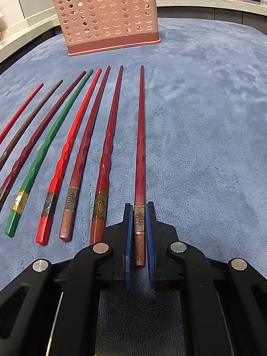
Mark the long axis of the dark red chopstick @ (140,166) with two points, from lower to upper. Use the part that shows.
(138,268) and (142,65)
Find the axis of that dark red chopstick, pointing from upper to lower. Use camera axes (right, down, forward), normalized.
[-0.04, 0.84, -0.55]
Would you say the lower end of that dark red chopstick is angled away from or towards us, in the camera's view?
Towards.
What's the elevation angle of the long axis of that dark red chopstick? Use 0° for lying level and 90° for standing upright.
1 degree.
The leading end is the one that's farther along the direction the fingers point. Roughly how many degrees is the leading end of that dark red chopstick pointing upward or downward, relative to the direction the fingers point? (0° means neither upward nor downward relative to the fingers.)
37 degrees up.
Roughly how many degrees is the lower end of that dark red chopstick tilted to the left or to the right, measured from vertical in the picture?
1 degree left.
